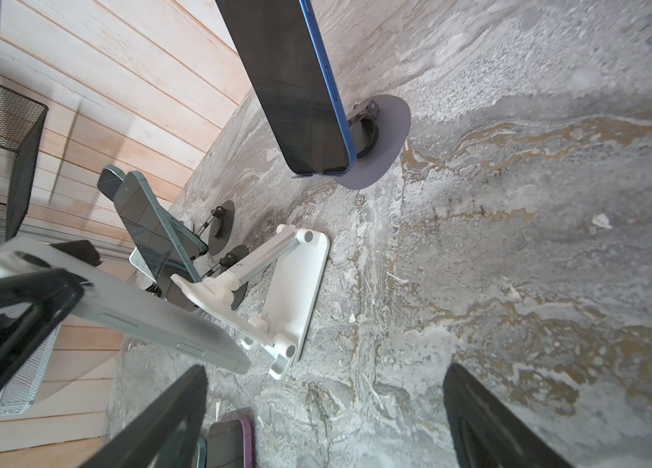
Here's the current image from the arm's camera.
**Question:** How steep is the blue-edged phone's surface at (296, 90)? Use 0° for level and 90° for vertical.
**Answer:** 52 degrees

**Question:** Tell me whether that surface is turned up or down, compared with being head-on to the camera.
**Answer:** down

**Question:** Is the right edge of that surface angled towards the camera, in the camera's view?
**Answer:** yes

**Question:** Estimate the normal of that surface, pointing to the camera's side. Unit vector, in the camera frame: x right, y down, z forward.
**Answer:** (-0.63, 0.58, -0.52)

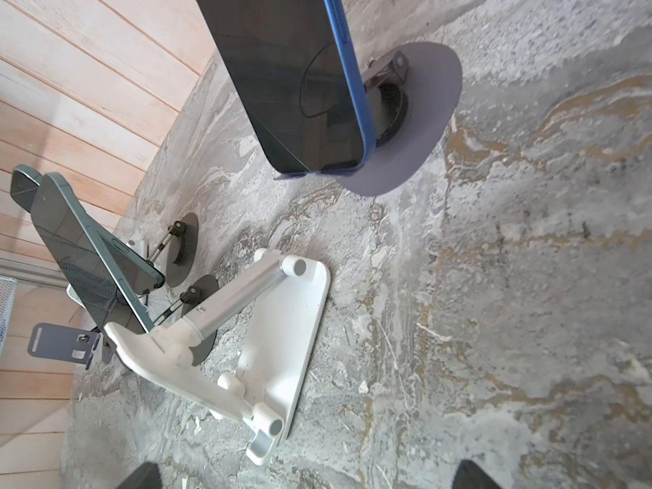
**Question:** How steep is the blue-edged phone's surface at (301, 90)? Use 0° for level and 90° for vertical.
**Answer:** 51 degrees

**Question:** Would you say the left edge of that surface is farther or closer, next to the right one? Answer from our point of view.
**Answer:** farther

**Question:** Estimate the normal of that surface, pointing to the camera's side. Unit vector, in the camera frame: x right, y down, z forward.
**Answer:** (-0.62, 0.57, -0.54)

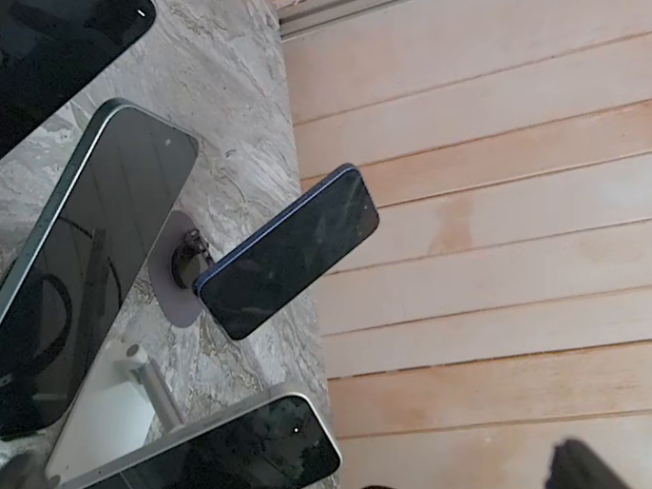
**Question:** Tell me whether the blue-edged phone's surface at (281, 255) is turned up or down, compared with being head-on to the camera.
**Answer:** down

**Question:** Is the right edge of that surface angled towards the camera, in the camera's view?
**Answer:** no

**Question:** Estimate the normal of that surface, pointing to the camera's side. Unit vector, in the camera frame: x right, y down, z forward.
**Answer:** (0.50, 0.53, -0.69)

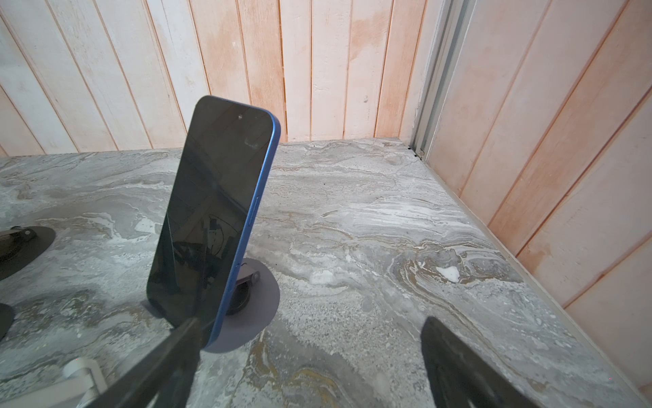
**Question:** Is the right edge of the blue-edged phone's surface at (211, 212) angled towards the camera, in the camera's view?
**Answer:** yes

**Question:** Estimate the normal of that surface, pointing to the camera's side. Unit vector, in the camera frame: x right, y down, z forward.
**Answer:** (-0.34, -0.04, -0.94)

